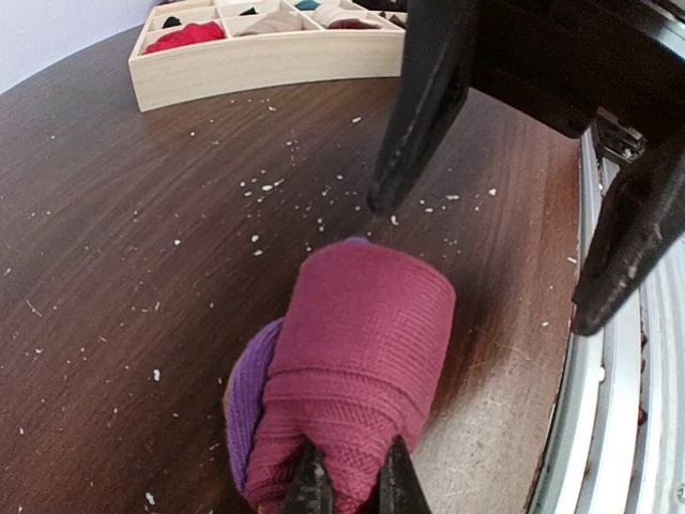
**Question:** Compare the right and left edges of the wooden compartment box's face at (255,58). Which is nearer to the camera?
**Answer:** Left.

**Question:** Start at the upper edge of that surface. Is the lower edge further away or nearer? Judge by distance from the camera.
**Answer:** Further away.

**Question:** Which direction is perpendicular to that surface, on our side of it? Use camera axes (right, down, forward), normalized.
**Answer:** (0.35, 0.74, -0.57)

